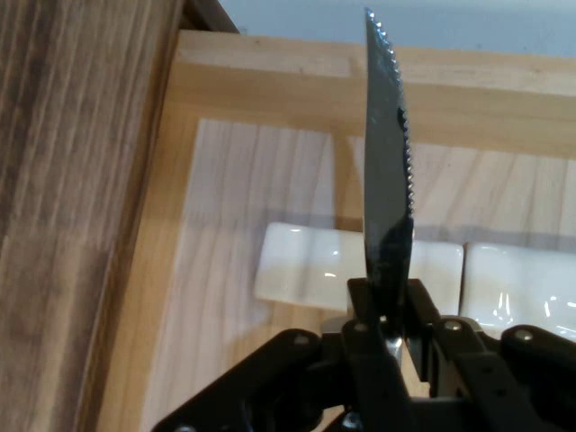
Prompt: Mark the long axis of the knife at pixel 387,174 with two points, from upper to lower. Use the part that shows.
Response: 382,7 and 392,333

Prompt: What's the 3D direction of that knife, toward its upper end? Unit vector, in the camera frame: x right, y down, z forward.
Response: (-0.07, -0.97, -0.22)

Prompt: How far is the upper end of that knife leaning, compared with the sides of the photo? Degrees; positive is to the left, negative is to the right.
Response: 2

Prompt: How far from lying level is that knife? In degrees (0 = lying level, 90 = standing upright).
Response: 23 deg

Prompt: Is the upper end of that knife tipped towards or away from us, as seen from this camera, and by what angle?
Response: 9 deg towards us

